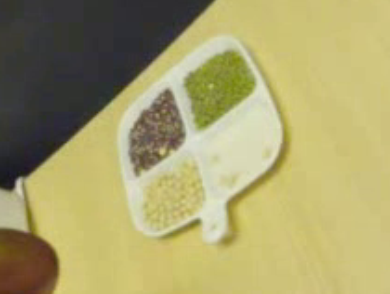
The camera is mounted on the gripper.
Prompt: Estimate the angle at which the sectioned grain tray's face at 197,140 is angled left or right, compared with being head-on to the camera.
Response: Left by 44 degrees.

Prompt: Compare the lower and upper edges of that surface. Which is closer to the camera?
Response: Lower.

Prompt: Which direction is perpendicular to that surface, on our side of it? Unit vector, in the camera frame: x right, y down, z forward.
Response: (-0.66, -0.34, -0.68)

